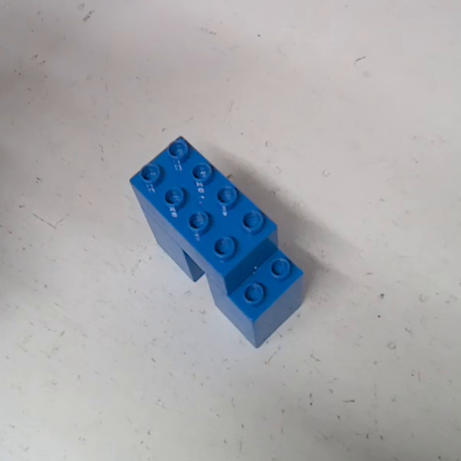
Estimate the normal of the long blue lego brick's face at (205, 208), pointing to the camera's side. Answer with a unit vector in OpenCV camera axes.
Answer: [-0.14, -0.45, -0.88]
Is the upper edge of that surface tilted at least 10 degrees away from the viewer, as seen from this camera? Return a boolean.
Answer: True
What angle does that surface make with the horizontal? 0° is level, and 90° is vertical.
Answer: 4 degrees.
